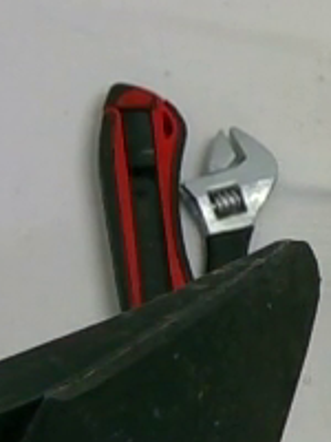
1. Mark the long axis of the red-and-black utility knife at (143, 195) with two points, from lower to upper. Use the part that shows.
(148, 306) and (138, 84)
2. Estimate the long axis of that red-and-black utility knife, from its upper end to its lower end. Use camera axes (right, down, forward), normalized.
[0.06, 0.91, -0.42]
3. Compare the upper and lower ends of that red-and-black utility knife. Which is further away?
Upper.
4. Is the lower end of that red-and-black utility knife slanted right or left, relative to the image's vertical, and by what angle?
Right by 3°.
